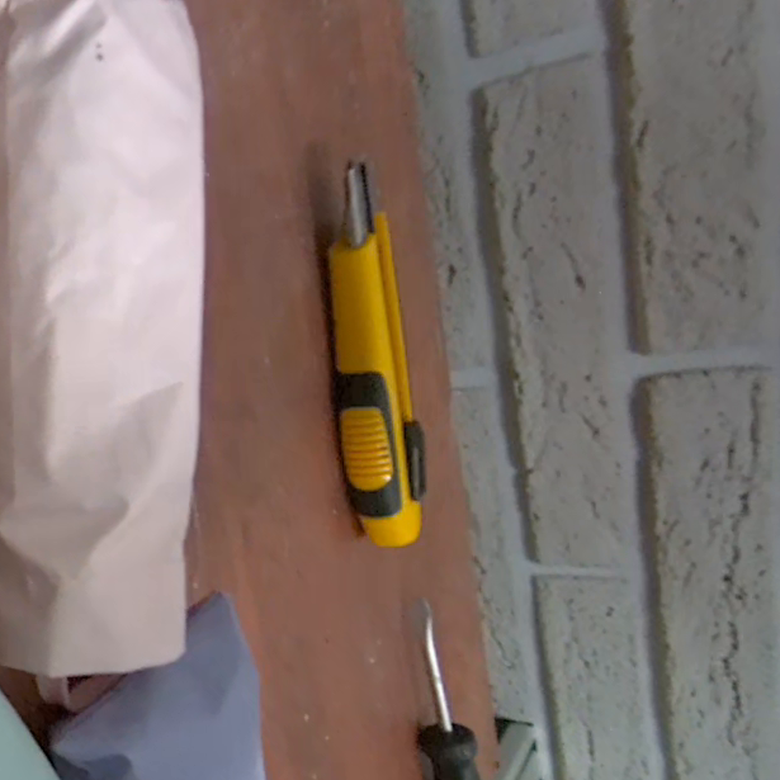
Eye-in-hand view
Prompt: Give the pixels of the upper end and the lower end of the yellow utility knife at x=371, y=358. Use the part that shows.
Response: x=352, y=163 and x=390, y=547

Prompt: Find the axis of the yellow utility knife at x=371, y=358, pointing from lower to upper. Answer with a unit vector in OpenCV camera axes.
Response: (-0.12, -0.96, -0.25)

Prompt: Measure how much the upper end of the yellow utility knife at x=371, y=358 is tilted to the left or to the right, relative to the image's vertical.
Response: to the left by 6 degrees

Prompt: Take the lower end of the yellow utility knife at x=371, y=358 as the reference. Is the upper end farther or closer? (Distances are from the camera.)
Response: closer

